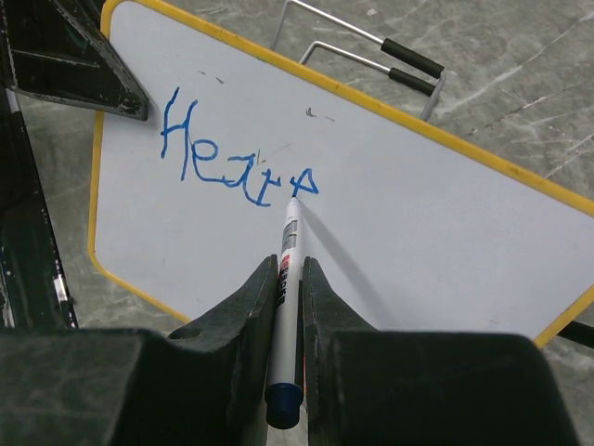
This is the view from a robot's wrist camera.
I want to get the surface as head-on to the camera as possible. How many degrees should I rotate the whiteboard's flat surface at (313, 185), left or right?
Turn it right by 18°

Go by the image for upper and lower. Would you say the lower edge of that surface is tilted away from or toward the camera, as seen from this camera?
Away

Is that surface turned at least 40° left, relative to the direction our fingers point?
No

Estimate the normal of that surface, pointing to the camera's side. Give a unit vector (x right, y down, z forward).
[-0.34, 0.40, -0.85]

